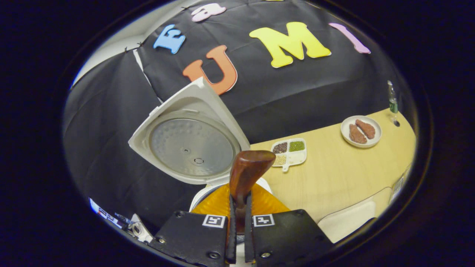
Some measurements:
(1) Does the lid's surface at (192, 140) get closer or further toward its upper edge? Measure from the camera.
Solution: closer
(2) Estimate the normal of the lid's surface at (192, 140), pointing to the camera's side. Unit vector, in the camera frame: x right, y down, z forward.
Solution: x=0.10, y=0.57, z=-0.81
